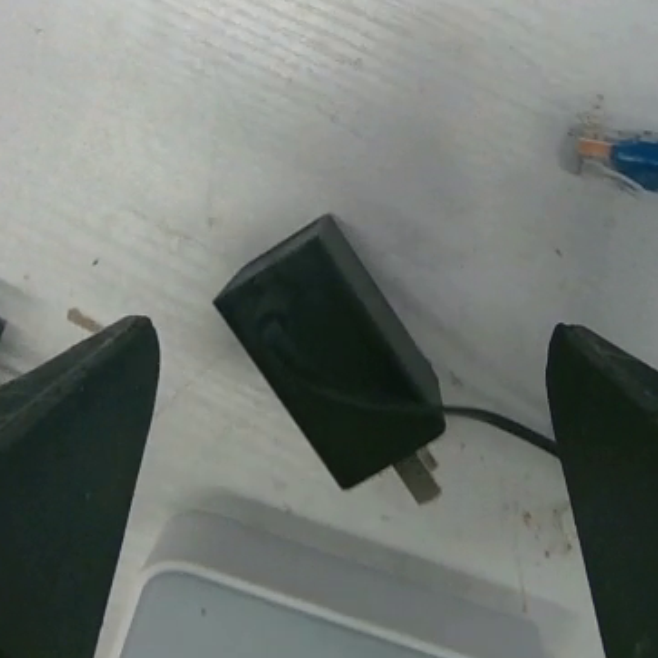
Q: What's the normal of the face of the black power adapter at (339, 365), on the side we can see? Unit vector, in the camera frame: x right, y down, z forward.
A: [-0.08, 0.30, -0.95]
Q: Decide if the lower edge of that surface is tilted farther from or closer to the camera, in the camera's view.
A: farther
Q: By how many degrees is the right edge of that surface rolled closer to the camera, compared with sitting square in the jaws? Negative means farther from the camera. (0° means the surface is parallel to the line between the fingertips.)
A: 2
